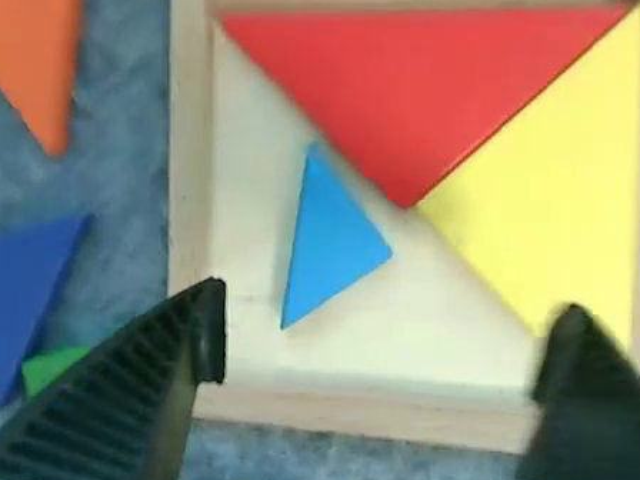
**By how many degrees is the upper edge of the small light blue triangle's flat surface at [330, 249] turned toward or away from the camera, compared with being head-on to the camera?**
7° toward.

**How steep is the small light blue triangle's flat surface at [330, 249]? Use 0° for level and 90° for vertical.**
2°.

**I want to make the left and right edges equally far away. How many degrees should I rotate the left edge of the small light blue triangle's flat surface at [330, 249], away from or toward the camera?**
Turn it 6° toward the camera.

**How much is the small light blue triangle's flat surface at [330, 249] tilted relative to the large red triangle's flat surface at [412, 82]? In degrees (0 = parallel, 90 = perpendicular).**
1°.

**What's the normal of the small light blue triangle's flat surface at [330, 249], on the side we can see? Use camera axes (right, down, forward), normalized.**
(-0.12, 0.11, -0.99)

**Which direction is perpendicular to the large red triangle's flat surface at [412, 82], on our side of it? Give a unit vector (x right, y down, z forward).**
(-0.12, 0.11, -0.99)

